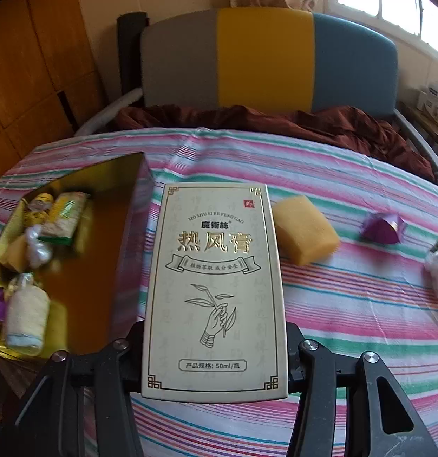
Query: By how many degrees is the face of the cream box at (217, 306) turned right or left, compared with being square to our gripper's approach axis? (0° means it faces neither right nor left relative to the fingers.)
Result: Right by 1°.
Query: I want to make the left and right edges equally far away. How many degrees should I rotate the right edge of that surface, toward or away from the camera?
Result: Turn it toward the camera by 2°.
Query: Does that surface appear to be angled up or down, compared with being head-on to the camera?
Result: Up.
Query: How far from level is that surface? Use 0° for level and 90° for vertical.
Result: 9°.
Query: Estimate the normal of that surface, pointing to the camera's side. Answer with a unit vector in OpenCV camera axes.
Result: x=0.03, y=-0.51, z=-0.86
